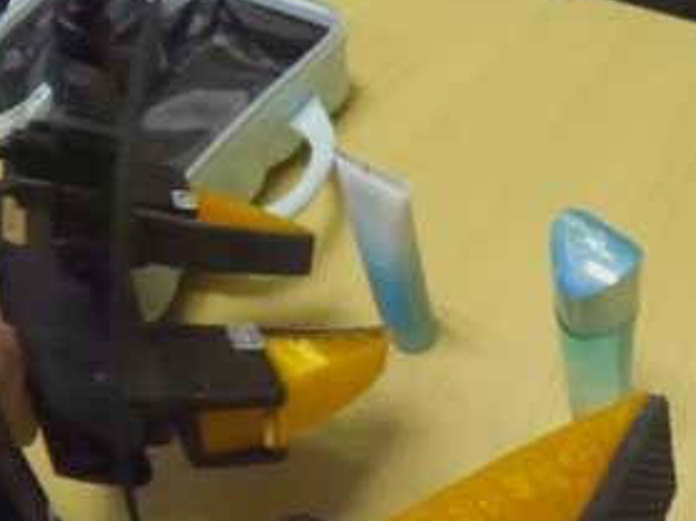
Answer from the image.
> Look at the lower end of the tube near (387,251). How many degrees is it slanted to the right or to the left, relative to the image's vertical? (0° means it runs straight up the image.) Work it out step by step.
Ends: lower (422,352); upper (360,147)
Result: 17 deg to the right
